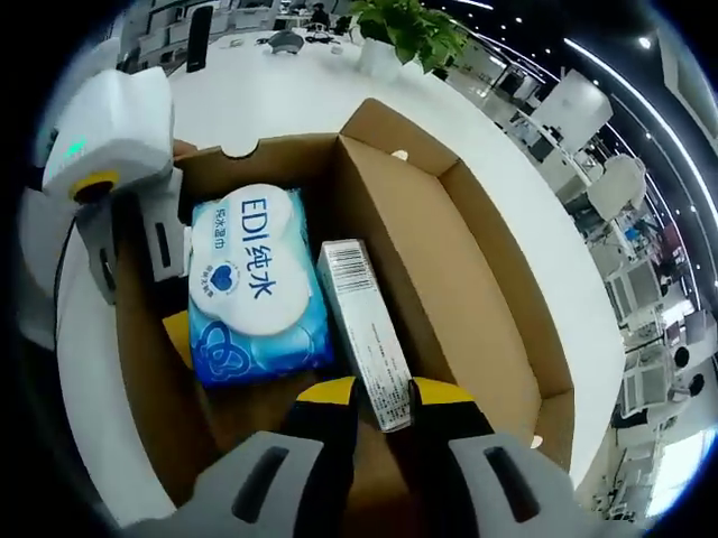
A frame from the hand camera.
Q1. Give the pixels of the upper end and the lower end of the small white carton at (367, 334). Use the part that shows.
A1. (334, 239) and (405, 427)

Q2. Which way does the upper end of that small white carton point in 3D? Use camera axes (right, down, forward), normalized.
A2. (-0.33, -0.88, 0.35)

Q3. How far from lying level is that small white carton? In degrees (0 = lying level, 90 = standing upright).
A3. 1 degree

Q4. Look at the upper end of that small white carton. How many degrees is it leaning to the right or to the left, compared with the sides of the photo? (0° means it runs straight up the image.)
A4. to the left by 21 degrees

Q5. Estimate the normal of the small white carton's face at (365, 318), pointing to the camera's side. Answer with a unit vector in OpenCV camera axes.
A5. (0.20, -0.40, -0.89)

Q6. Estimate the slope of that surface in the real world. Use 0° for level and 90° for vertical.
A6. 6 degrees

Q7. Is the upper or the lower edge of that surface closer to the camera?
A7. the lower edge

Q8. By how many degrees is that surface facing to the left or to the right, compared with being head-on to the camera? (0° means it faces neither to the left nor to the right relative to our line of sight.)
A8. to the right by 13 degrees

